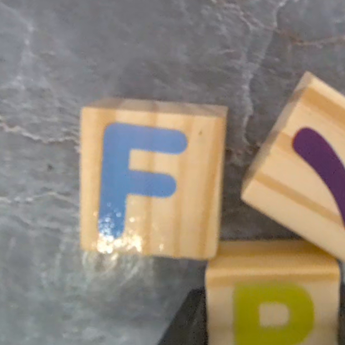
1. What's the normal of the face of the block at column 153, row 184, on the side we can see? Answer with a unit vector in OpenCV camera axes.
[-0.18, 0.32, -0.93]
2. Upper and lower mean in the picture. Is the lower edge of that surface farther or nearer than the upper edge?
Farther.
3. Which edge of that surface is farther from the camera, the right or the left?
Left.
